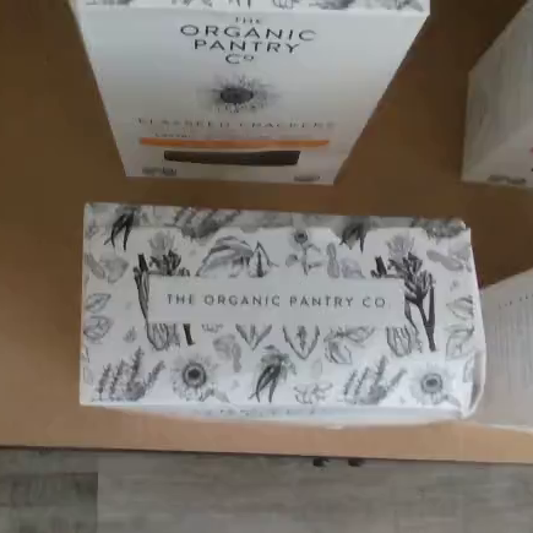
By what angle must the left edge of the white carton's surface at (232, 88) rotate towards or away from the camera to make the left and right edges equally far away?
0°
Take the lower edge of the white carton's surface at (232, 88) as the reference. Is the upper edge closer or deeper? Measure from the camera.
closer
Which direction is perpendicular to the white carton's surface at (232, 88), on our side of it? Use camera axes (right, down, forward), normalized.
(0.00, 0.97, -0.23)
